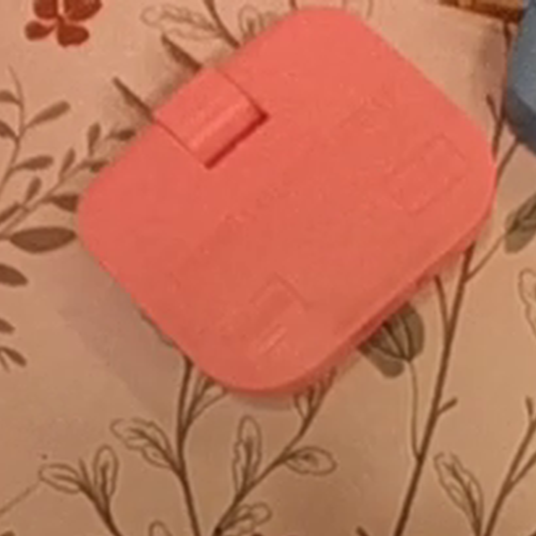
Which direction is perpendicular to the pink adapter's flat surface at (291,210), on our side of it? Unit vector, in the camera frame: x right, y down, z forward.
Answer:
x=-0.13, y=-0.25, z=-0.96
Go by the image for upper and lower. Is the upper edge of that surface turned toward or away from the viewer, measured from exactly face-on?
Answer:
Away from the viewer.
